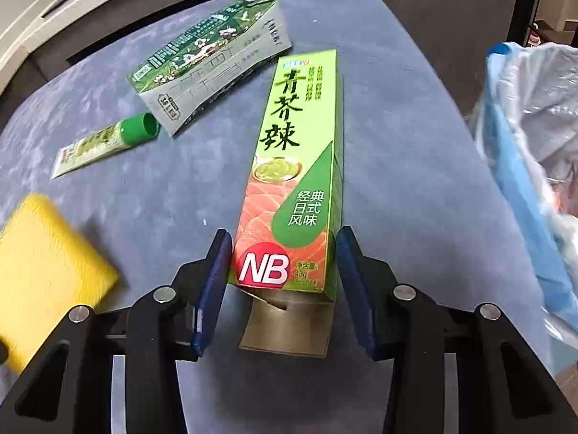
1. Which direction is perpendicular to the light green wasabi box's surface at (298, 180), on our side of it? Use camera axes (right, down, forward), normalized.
(-0.23, -0.44, -0.87)
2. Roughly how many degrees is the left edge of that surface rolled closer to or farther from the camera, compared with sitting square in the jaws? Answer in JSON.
{"direction": "farther", "degrees": 14}
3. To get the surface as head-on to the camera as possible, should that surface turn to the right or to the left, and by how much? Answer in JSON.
{"turn": "right", "degrees": 14}
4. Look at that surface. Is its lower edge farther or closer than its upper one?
closer
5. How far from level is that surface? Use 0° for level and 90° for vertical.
3 deg
